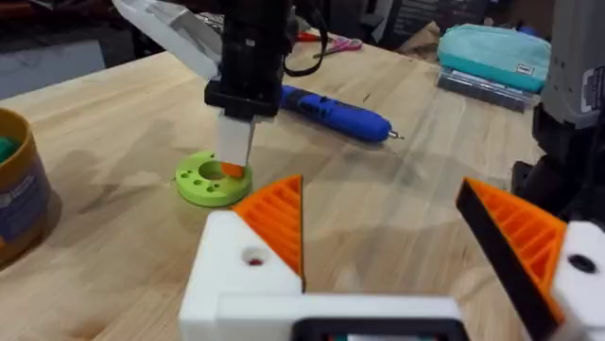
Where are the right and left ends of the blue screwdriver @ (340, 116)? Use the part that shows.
(402, 139) and (280, 94)
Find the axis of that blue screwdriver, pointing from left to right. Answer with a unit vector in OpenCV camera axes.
(0.86, 0.38, -0.34)
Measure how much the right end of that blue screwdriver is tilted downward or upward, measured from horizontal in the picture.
Downward by 20°
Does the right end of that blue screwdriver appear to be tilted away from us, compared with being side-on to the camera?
No
